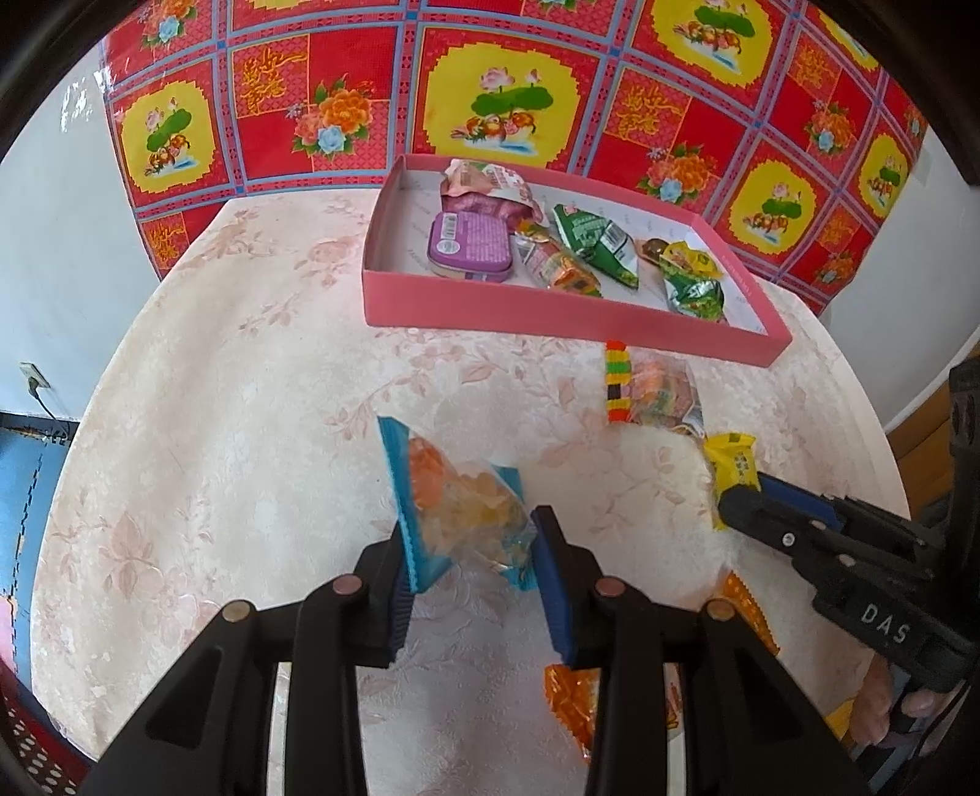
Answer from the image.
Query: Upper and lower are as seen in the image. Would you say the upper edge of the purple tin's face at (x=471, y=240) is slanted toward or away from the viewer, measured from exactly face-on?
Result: away
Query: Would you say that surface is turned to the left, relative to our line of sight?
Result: nope
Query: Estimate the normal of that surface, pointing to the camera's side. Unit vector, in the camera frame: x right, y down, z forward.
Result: (0.17, -0.51, -0.84)
